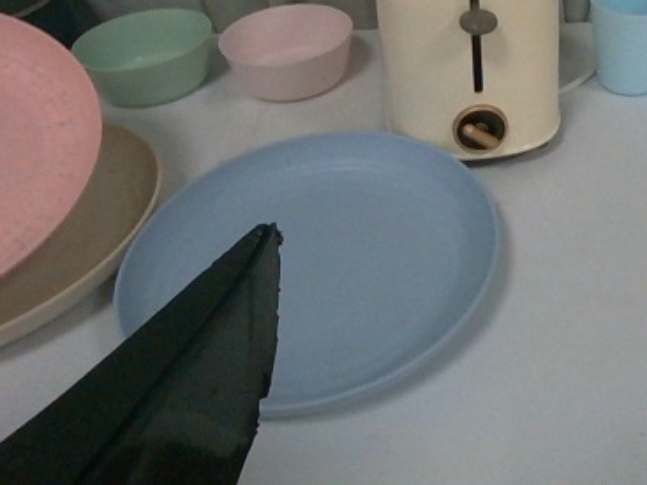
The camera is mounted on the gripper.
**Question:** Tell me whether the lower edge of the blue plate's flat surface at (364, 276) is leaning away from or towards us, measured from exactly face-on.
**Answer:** Towards.

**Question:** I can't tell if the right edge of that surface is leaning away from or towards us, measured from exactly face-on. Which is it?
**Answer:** Towards.

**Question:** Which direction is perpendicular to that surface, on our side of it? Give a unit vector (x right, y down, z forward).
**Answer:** x=-0.18, y=-0.70, z=-0.69

